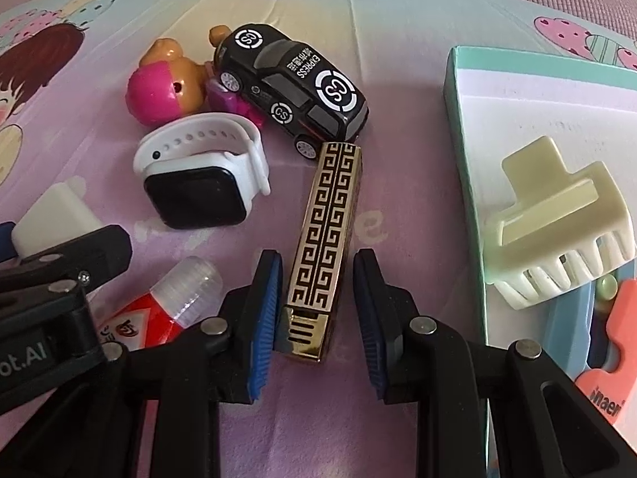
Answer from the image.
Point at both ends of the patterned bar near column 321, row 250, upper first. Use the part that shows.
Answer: column 345, row 142 and column 297, row 357
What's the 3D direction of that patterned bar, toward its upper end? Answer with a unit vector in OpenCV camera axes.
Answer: x=0.21, y=-0.94, z=0.27
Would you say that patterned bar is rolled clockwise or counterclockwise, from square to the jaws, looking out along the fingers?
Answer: CW
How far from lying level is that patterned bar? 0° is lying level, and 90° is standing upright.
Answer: 7 degrees
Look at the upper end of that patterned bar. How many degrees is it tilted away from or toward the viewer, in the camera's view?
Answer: away by 16 degrees
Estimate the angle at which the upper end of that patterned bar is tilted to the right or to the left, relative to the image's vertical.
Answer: right by 13 degrees
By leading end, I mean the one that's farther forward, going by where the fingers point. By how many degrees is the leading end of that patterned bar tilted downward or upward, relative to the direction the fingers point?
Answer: up by 48 degrees
